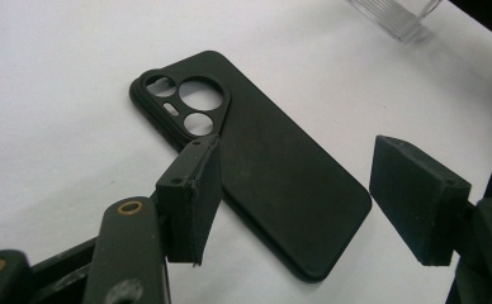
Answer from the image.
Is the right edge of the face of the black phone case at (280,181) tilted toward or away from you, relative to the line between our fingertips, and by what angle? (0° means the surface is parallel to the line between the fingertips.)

Away by 17°

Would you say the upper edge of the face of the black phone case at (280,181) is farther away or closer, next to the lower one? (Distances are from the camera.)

Farther away

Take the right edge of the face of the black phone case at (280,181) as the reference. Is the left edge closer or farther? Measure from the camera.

Closer

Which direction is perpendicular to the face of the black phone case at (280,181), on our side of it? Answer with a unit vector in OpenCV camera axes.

x=0.23, y=-0.49, z=-0.84

